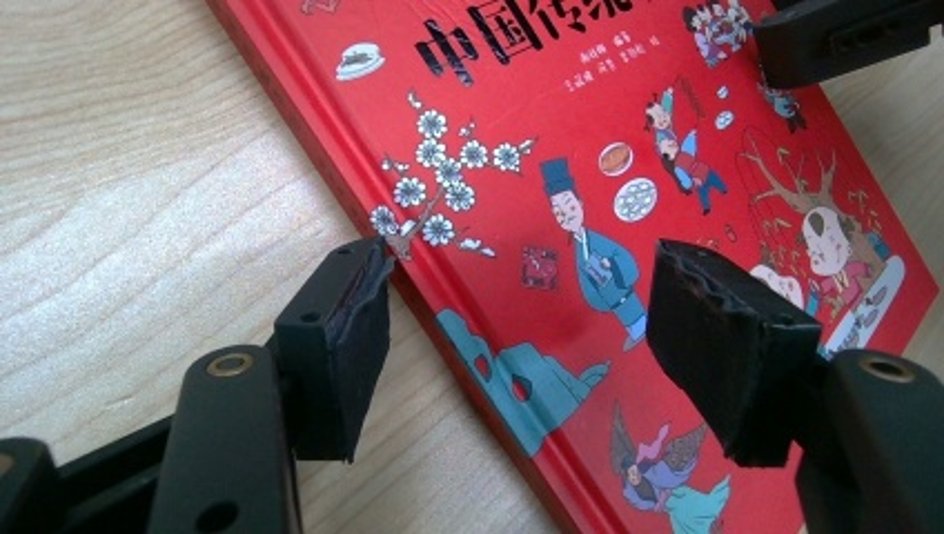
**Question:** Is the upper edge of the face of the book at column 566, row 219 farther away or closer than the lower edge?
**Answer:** Farther away.

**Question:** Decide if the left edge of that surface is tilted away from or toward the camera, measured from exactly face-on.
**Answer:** Toward the camera.

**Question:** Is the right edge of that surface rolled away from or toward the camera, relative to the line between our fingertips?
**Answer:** Away from the camera.

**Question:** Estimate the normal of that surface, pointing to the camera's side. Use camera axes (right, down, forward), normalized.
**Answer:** [0.39, -0.19, -0.90]

